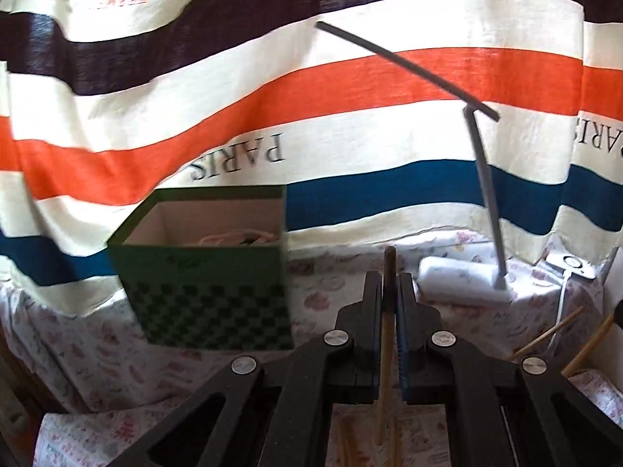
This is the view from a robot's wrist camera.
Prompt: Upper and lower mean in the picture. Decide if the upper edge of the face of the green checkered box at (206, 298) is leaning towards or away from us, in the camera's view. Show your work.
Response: Normal (right, down, forward): x=0.05, y=0.50, z=-0.86
Result: Towards us

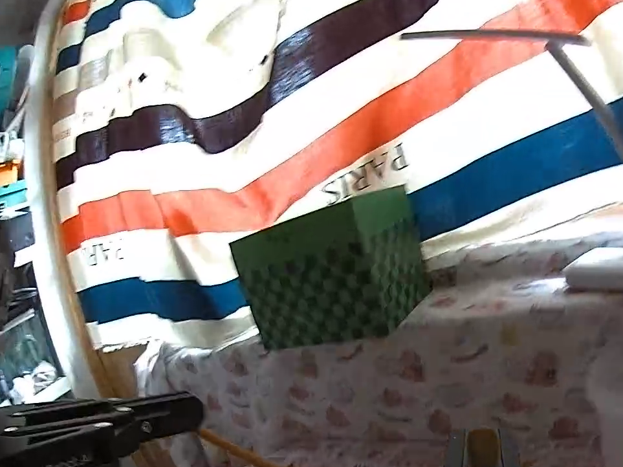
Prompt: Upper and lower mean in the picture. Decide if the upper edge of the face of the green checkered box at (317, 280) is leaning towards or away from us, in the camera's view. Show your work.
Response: Normal (right, down, forward): x=-0.56, y=0.22, z=-0.80
Result: Towards us

